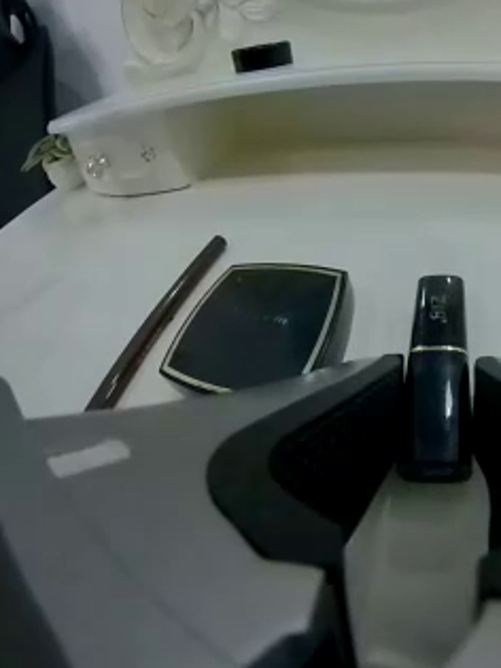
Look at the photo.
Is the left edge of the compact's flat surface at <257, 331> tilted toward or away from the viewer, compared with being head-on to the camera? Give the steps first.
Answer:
Normal (right, down, forward): [-0.41, -0.59, -0.70]
Result: away
